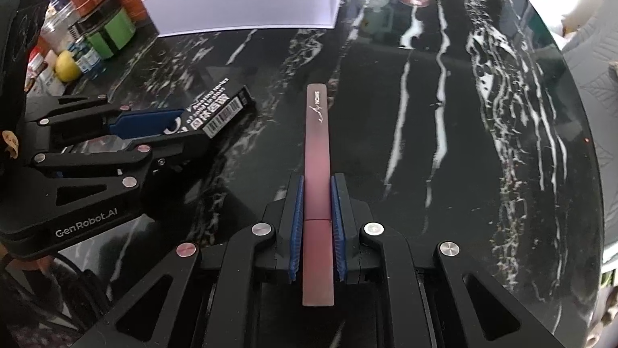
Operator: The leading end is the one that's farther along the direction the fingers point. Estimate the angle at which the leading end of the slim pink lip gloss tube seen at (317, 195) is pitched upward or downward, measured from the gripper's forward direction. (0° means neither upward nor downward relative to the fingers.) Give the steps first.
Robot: Ends: upper (316, 84); lower (319, 306)
Axis, lower to upper (right, down, forward): [0.01, -0.92, 0.39]
Fingers: [0.03, -0.48, 0.88]
Result: Upward by 39°
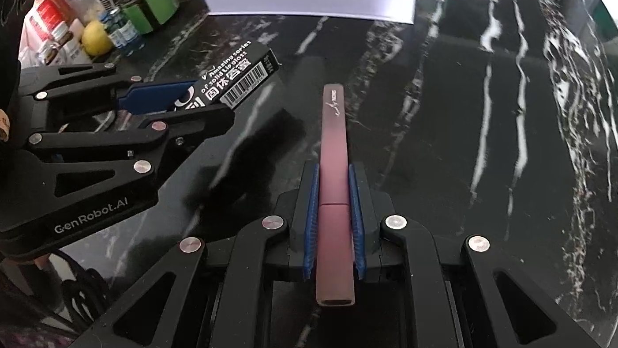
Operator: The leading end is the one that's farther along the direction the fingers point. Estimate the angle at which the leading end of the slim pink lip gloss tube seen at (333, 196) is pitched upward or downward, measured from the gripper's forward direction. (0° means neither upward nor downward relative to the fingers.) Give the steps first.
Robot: Ends: upper (333, 84); lower (333, 306)
Axis, lower to upper (right, down, forward): [0.05, -0.89, 0.46]
Fingers: [0.08, -0.51, 0.85]
Result: Upward by 32°
